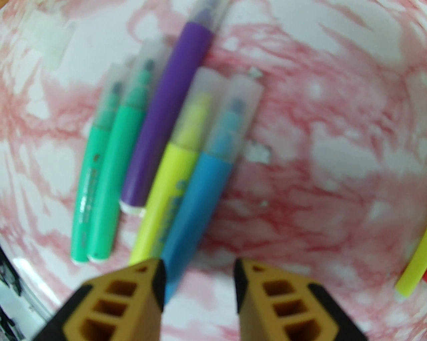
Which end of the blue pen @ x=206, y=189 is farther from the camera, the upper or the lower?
lower
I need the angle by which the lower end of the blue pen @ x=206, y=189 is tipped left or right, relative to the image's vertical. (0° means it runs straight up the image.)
left by 23 deg
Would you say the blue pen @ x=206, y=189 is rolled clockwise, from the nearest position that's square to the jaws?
yep
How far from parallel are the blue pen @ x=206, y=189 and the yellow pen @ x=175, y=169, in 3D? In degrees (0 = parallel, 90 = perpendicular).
1 deg
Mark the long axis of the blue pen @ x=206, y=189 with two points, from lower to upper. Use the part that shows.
x=158, y=298 and x=250, y=77
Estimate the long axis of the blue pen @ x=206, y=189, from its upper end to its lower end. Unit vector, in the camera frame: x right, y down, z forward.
(-0.37, 0.92, 0.14)
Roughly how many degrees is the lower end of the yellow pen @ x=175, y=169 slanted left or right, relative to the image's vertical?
left by 20 deg
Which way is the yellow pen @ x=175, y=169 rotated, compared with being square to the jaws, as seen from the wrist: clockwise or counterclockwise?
clockwise
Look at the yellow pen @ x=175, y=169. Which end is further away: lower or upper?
lower
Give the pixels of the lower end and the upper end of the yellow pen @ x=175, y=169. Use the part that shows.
x=141, y=268 and x=213, y=70
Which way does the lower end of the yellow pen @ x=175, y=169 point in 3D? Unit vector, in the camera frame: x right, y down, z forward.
(-0.37, 0.92, 0.15)
